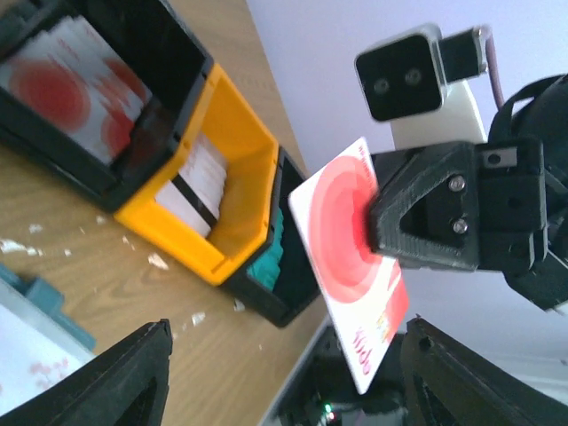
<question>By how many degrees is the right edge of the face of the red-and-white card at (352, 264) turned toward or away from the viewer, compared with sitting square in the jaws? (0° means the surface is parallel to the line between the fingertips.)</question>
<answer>49 deg away from the viewer</answer>
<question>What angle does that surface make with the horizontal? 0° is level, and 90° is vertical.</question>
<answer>18 deg</answer>
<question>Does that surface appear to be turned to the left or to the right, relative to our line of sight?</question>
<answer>to the right</answer>
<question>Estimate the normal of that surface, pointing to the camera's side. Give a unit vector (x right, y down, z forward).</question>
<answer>(0.75, -0.04, -0.66)</answer>
